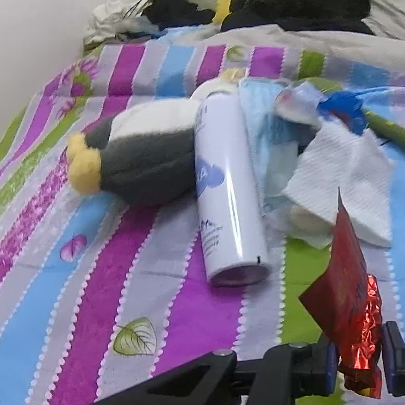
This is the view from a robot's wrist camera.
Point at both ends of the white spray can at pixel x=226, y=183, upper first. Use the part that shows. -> x=219, y=79 and x=240, y=287
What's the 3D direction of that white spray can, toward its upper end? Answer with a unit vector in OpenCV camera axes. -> x=-0.07, y=-0.84, z=0.54
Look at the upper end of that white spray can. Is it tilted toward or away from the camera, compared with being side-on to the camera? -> away
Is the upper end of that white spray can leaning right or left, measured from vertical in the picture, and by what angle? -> left by 6°
